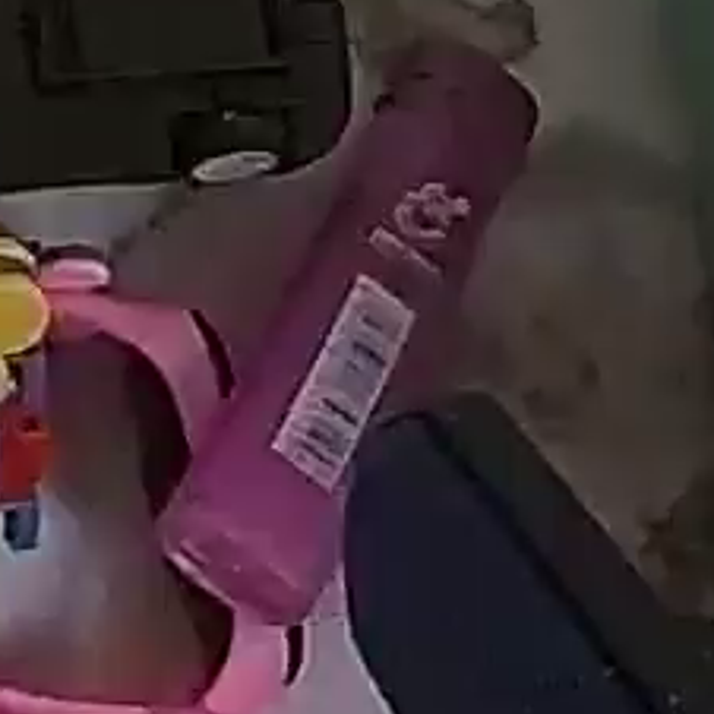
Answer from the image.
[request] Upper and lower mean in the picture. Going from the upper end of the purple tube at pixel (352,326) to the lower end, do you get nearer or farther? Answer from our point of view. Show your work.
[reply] Ends: lower (207,590); upper (483,55)
Axis, upper to lower (right, down, forward): x=-0.36, y=0.71, z=-0.60
Result: nearer
